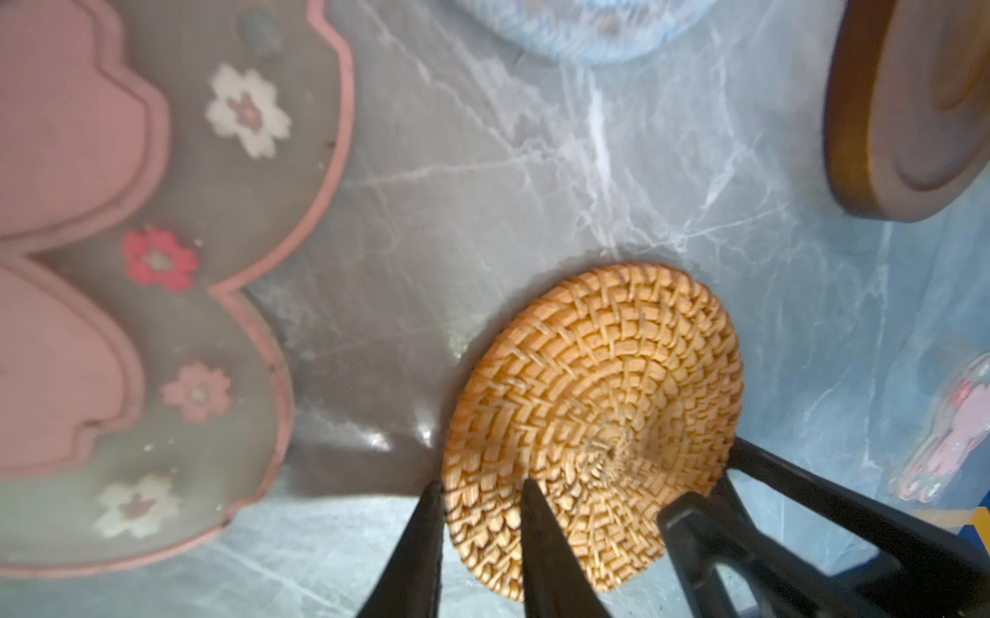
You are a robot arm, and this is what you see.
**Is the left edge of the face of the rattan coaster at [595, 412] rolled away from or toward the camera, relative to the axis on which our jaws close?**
toward

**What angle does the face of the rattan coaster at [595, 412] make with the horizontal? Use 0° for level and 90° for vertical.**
6°

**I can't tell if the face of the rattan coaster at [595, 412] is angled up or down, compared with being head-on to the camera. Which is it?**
down

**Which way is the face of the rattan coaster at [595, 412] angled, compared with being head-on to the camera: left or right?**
right

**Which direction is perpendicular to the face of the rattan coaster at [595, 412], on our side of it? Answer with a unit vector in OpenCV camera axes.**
[0.35, 0.25, -0.90]

